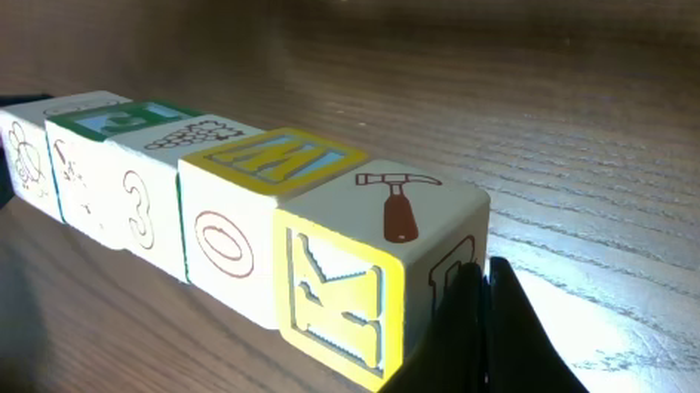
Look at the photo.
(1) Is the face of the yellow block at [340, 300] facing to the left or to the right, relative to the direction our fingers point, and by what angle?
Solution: 27° to the left
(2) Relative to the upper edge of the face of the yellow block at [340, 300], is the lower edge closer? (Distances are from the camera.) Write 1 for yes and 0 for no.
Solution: 0
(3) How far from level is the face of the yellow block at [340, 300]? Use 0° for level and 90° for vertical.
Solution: 9°
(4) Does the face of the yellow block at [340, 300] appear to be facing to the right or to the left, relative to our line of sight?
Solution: to the left
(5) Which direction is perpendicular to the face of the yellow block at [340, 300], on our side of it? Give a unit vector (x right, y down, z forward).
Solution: (-0.65, 0.28, -0.71)
